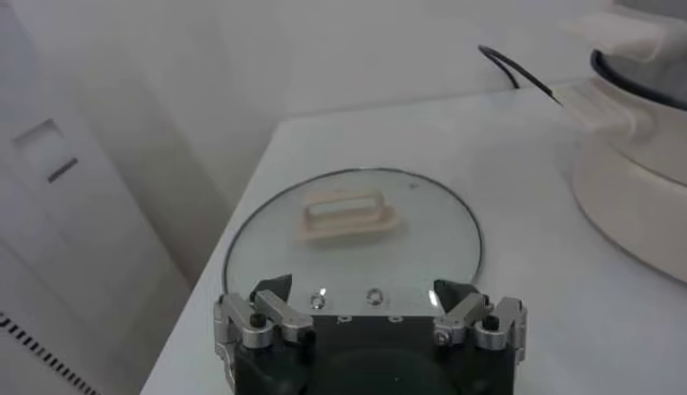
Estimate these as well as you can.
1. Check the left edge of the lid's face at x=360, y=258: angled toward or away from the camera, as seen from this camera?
away
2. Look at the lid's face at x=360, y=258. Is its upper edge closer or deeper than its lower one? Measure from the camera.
deeper
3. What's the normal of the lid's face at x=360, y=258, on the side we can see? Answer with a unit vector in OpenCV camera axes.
[-0.15, -0.79, -0.59]
